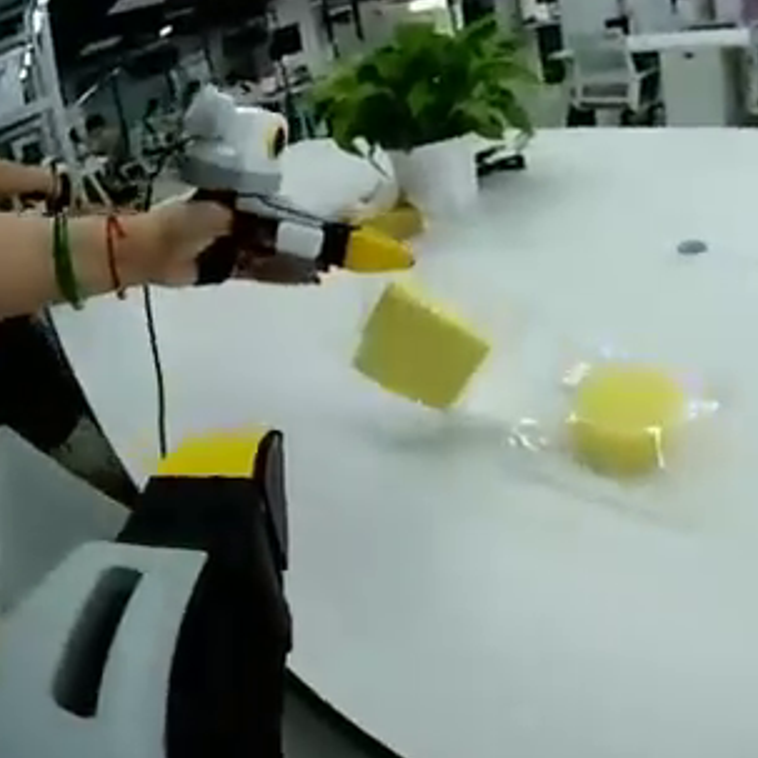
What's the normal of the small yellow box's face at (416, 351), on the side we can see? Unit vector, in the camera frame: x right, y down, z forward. (-0.20, 0.49, -0.85)
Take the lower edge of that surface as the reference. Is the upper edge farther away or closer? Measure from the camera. Closer.
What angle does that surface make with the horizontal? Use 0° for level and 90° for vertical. 81 degrees.
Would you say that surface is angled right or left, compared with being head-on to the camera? Left.
